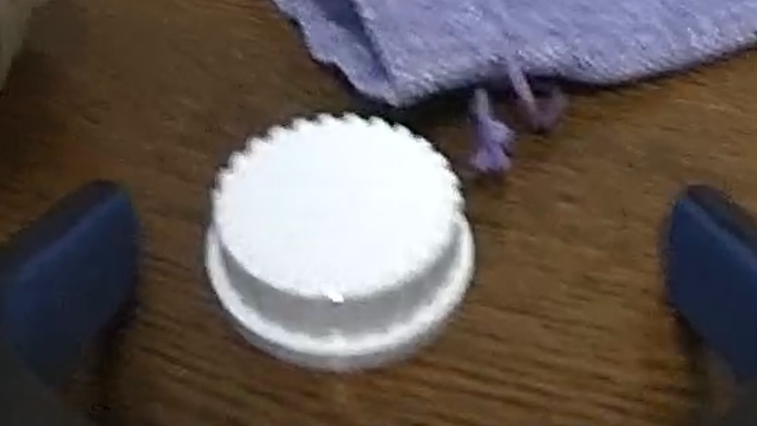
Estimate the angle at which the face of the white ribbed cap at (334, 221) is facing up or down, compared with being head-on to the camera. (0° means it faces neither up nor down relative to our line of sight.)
up by 40°
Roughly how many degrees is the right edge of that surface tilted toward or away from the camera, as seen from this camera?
toward by 3°
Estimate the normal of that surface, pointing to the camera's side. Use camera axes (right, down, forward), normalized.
x=-0.01, y=-0.65, z=-0.76
